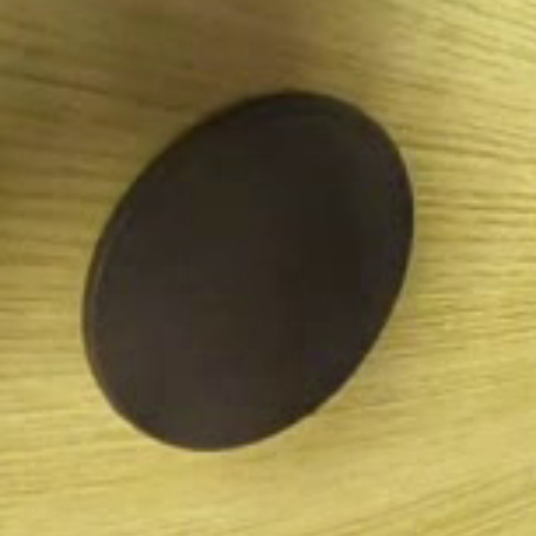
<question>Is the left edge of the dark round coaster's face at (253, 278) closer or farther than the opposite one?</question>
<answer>closer</answer>
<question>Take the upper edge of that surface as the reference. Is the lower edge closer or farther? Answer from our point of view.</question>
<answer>farther</answer>
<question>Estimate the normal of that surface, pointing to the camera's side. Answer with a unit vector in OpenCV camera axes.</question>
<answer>[0.58, 0.44, -0.68]</answer>
